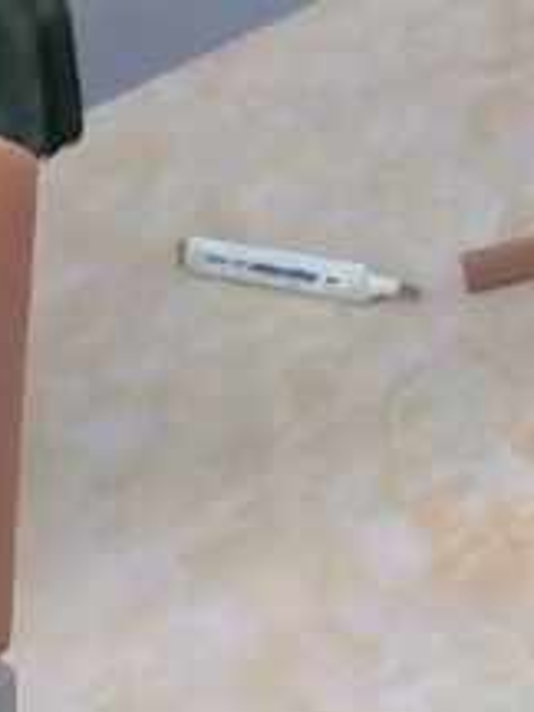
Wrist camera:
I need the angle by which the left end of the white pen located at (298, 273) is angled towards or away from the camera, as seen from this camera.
41 degrees away.
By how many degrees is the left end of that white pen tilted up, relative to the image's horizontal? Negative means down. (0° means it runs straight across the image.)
10
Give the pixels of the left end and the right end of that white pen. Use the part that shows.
(178, 252) and (420, 294)
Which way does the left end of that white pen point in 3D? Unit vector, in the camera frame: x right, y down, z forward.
[-0.73, -0.18, 0.65]
